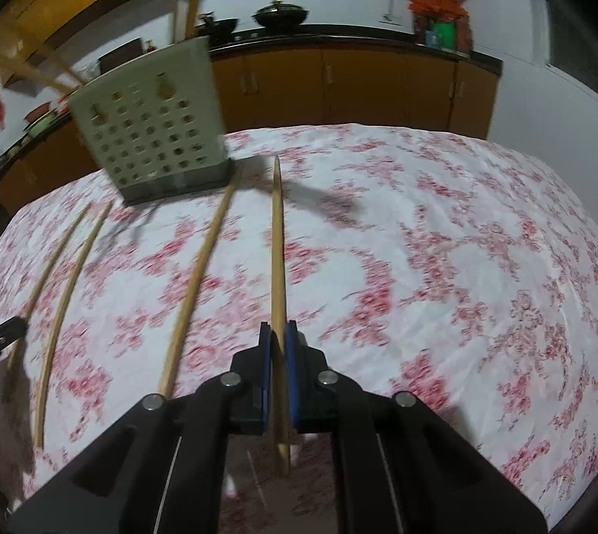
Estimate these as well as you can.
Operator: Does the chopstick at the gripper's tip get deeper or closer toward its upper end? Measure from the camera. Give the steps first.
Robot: Ends: upper (277, 156); lower (280, 475)
Axis, lower to upper (right, down, forward): [-0.06, -0.77, 0.63]
Result: deeper
